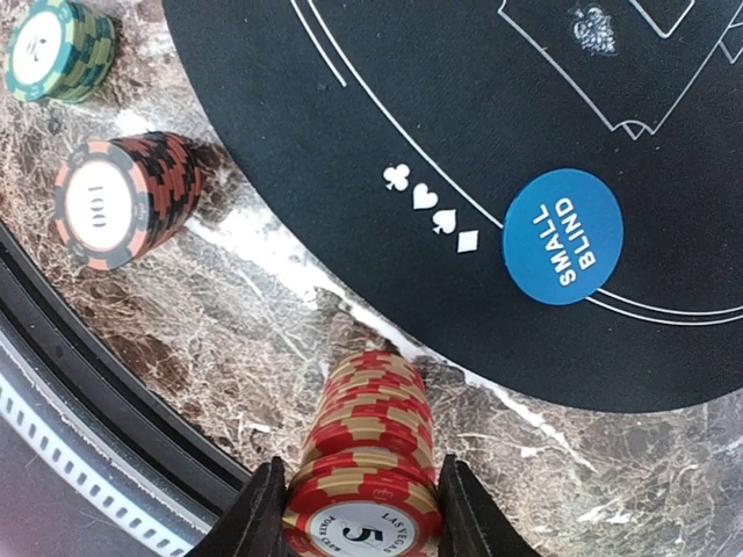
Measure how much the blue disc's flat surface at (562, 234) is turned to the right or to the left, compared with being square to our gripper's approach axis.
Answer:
Left by 4 degrees
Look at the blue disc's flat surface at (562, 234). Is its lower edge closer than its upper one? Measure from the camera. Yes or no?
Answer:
No
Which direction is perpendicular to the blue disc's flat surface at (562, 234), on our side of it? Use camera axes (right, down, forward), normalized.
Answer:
x=-0.05, y=0.26, z=-0.96
